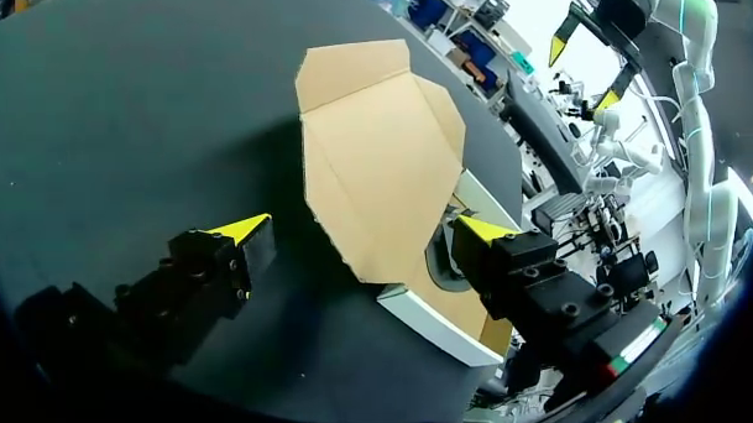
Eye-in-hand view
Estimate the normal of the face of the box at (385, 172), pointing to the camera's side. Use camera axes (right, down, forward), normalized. (0.74, -0.18, -0.64)
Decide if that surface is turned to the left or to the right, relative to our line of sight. Right
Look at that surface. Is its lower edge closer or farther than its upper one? Closer
